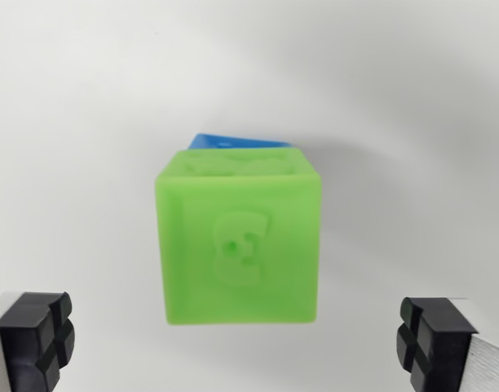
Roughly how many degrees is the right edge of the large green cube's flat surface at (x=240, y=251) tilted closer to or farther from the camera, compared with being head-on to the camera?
Farther from the camera by 1°.
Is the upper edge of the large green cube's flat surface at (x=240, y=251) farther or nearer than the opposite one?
Nearer.
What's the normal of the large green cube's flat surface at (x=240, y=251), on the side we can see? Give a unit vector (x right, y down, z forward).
[0.05, 0.25, -0.97]
